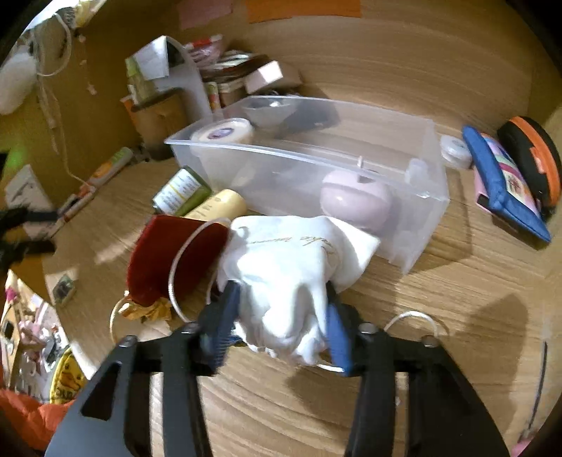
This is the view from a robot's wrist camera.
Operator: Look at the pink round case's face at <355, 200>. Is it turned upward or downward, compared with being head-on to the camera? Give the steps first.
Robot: Normal (right, down, forward): (-0.51, 0.71, -0.47)
Result: downward
